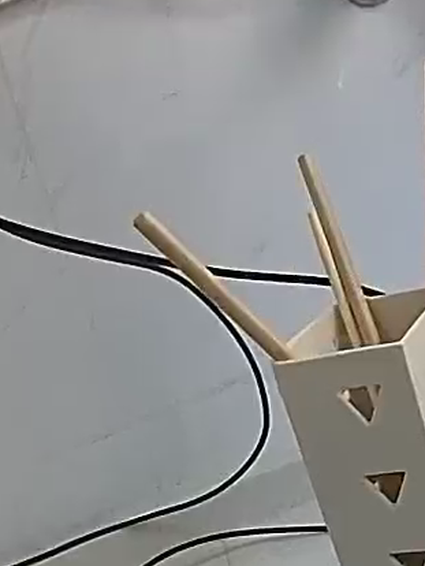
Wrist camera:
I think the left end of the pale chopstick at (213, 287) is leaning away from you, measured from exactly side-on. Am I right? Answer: No
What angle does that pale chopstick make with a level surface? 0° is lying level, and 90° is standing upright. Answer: 62 degrees
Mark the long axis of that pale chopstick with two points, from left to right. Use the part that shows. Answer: (137, 214) and (288, 361)
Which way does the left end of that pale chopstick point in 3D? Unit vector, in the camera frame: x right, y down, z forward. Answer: x=-0.67, y=-0.65, z=-0.36
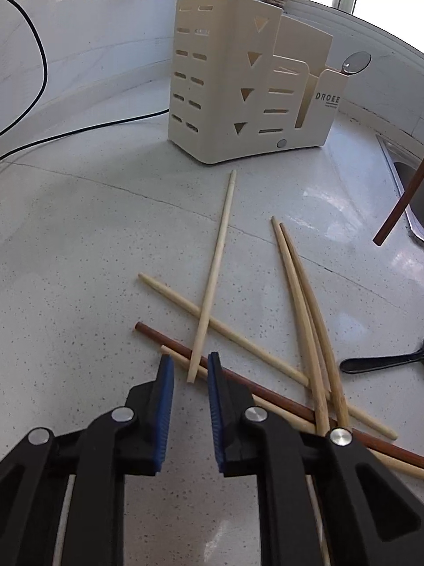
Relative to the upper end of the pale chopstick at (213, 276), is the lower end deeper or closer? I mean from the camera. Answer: Closer
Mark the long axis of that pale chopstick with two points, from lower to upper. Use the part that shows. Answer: (190, 382) and (234, 170)
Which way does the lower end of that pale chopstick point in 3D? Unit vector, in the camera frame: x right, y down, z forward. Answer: x=-0.17, y=0.79, z=-0.59
